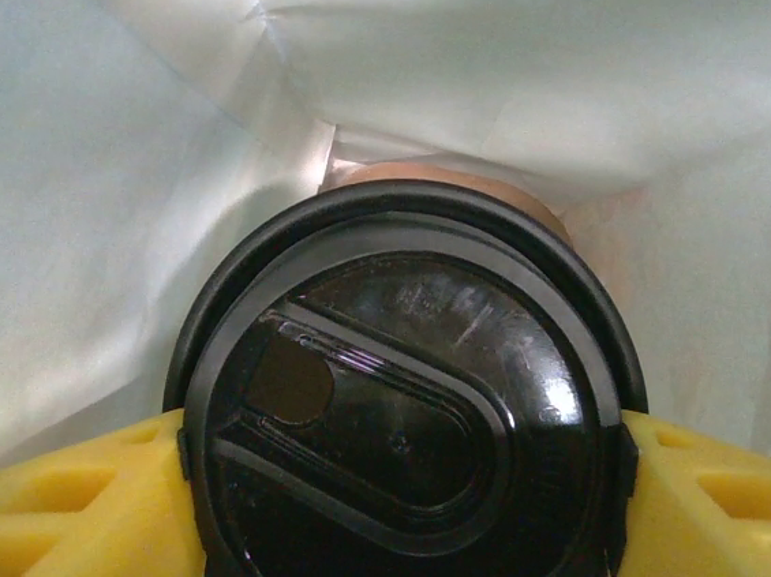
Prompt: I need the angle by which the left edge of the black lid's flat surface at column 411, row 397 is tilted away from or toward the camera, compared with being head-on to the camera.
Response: 2° toward

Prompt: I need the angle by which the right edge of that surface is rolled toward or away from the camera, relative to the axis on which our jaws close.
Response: 2° away

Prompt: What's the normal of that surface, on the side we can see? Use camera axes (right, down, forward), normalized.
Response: (-0.01, 0.06, -1.00)

